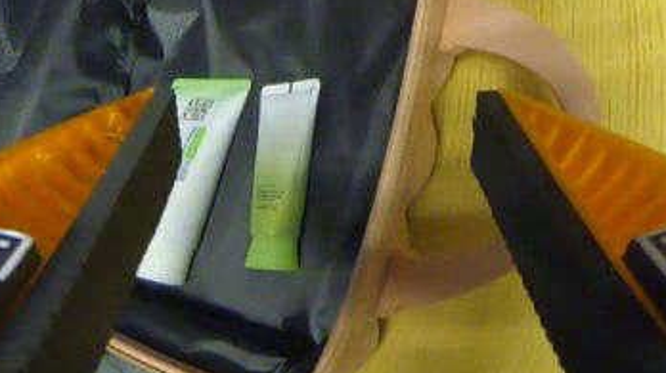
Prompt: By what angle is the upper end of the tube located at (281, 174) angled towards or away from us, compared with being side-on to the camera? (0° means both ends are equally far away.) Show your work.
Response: Ends: upper (291, 77); lower (271, 270)
Axis, lower to upper (right, down, forward): (0.07, -1.00, -0.02)
Result: 0°

